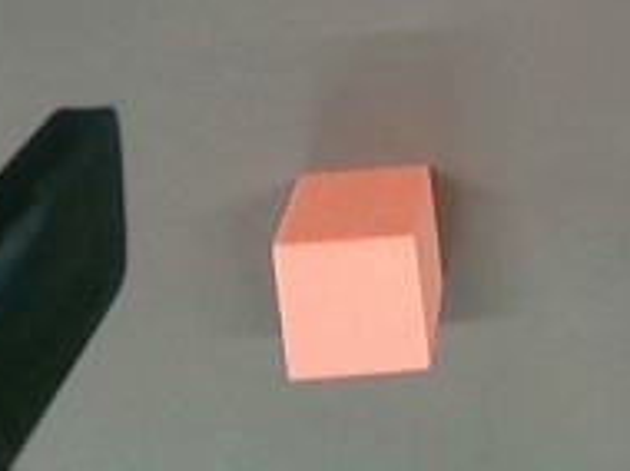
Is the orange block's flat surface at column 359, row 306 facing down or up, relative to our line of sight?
Down
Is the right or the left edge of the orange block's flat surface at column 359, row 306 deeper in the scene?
Left
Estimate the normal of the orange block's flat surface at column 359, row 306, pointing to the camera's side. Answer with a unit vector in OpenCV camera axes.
[-0.16, 0.52, -0.84]
